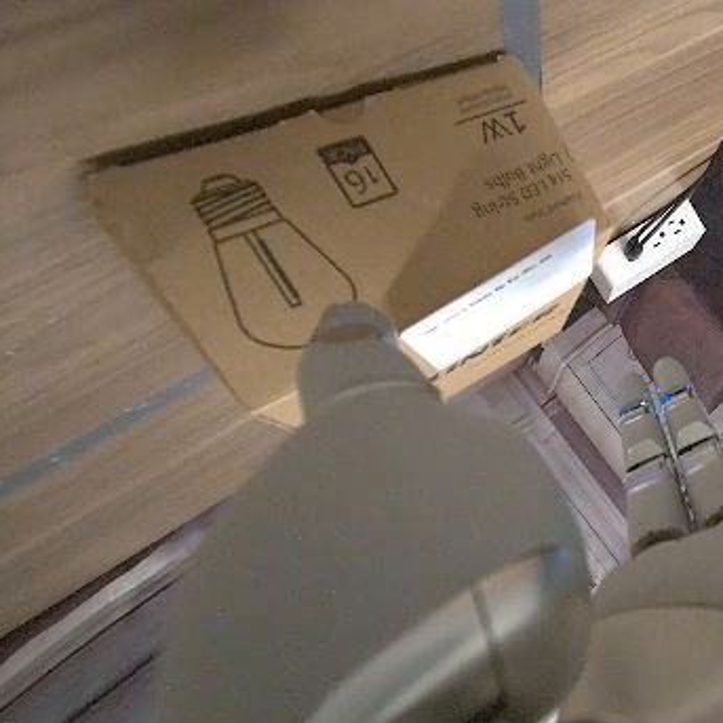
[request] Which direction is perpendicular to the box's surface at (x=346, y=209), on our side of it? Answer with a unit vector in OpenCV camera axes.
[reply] x=-0.13, y=-0.22, z=-0.97
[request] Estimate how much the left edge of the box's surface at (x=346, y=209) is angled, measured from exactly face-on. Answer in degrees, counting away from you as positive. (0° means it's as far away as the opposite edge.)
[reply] 7
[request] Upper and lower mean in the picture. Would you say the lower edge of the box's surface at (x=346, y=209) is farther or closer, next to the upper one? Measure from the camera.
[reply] Closer
